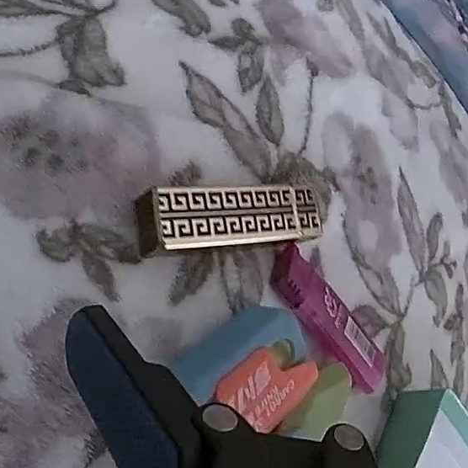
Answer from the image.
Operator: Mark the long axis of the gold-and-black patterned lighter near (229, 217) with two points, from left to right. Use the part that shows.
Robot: (136, 220) and (320, 212)
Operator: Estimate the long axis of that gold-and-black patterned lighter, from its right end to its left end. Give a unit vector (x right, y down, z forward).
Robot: x=-0.78, y=0.03, z=-0.62
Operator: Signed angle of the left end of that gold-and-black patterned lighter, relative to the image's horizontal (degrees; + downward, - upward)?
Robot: 2
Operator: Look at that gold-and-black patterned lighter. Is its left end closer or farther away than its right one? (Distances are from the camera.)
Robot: closer
